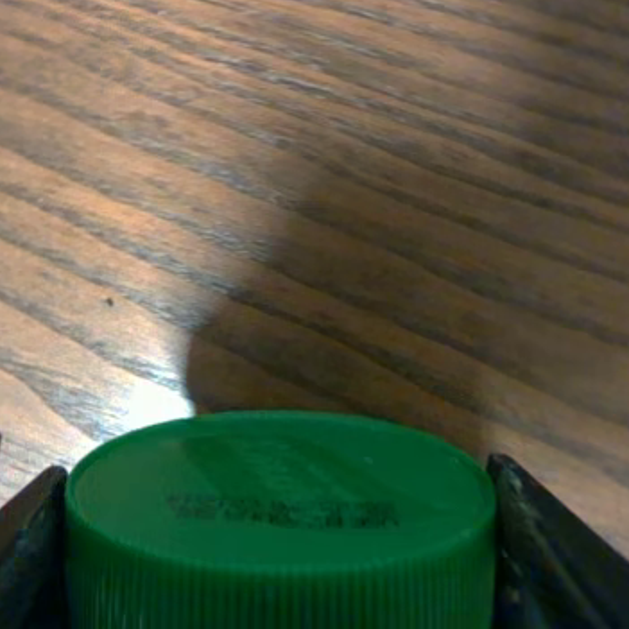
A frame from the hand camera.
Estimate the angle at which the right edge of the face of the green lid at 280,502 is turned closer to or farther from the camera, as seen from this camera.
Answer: farther from the camera by 3°
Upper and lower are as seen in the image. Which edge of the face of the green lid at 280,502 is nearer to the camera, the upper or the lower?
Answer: the lower edge
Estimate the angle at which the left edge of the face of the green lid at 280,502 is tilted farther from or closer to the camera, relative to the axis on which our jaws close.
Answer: closer to the camera by 1°
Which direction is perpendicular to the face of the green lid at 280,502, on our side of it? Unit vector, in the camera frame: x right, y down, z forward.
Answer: (0.03, -0.99, -0.13)
